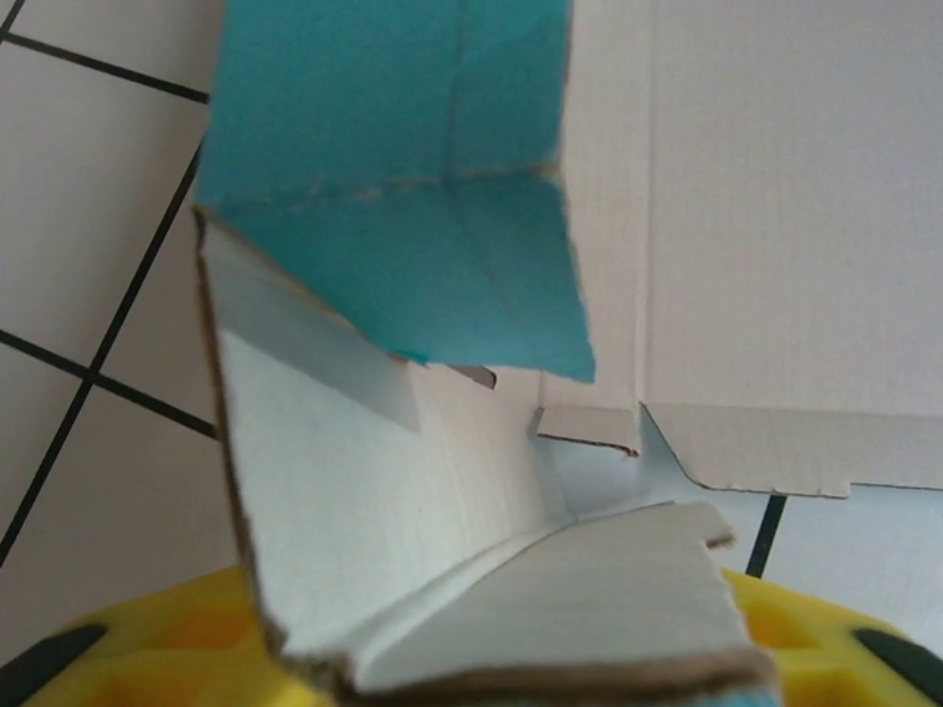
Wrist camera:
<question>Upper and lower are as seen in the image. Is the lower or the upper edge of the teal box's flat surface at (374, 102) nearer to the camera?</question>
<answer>Lower</answer>
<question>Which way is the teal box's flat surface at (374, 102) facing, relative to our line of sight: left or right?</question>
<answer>Left</answer>
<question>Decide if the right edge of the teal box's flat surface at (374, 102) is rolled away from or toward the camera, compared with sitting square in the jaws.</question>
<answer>Toward</answer>
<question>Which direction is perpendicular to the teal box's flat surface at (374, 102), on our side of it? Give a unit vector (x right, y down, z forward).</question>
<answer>x=-0.26, y=-0.19, z=-0.95</answer>
